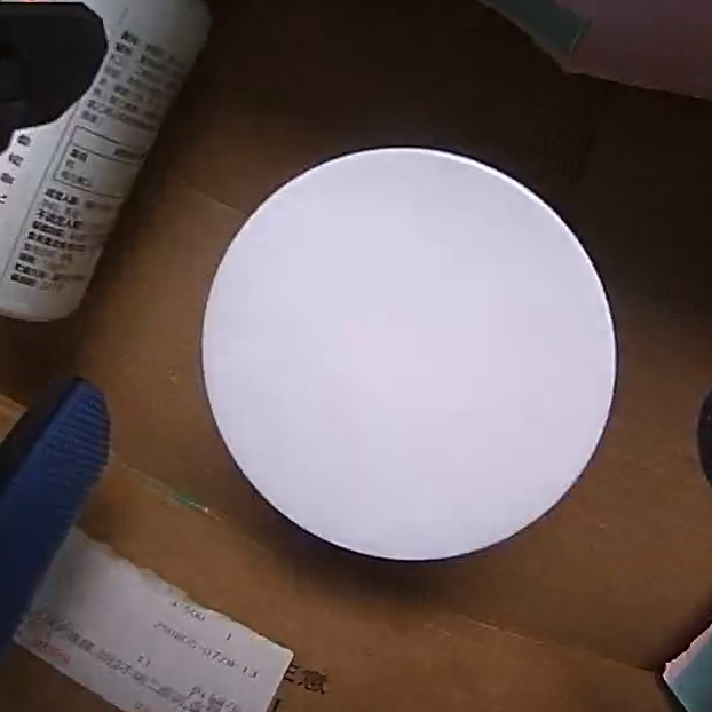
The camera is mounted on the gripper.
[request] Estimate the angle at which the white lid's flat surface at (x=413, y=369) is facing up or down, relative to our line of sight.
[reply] 10 degrees down
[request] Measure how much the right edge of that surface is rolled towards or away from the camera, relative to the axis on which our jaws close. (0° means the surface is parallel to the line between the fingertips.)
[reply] 10 degrees towards
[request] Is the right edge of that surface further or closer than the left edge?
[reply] closer
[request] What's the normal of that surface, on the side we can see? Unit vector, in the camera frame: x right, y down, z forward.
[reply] x=-0.23, y=0.15, z=-0.96
